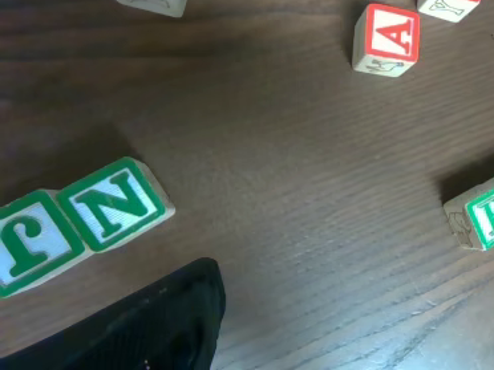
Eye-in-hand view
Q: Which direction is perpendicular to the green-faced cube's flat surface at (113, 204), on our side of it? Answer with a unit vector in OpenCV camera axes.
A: (0.00, -0.05, -1.00)
